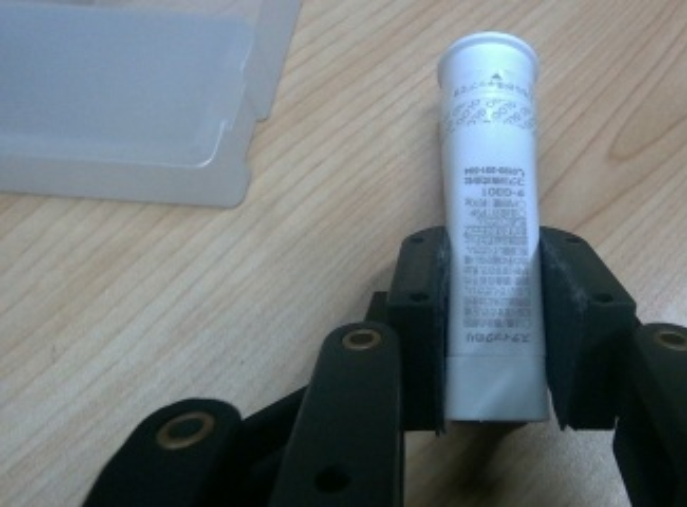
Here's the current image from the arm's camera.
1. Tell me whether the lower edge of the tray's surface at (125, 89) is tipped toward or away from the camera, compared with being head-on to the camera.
Toward
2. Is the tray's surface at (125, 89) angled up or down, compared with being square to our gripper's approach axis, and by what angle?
Up by 37°
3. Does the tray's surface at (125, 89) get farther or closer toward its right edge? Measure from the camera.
Closer
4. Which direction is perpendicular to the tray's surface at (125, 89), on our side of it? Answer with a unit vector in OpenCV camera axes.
(-0.16, -0.34, -0.93)
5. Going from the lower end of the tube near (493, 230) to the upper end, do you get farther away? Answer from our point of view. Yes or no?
Yes
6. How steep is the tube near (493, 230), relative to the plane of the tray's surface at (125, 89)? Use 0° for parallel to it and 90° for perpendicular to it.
7°
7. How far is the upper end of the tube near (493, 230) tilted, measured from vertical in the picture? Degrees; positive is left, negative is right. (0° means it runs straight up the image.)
1
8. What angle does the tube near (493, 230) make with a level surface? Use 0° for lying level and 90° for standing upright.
9°
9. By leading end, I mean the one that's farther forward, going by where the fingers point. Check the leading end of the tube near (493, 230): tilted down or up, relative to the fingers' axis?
Up
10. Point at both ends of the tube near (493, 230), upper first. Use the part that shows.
(490, 33) and (495, 420)
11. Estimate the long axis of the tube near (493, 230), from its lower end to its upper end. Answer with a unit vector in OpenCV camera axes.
(0.06, -0.97, 0.22)
